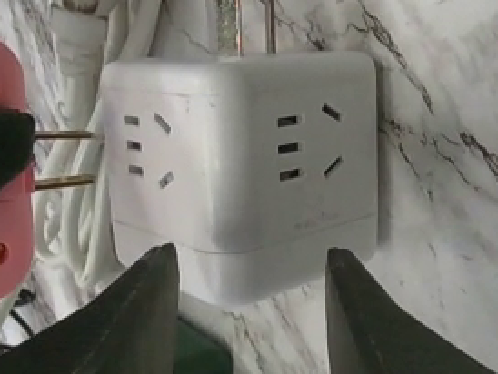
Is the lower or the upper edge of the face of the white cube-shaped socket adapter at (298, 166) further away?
Lower.
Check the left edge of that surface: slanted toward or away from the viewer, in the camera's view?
Toward.
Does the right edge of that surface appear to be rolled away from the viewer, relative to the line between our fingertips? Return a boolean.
True
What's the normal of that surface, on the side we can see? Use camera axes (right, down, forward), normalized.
(0.65, 0.13, -0.75)
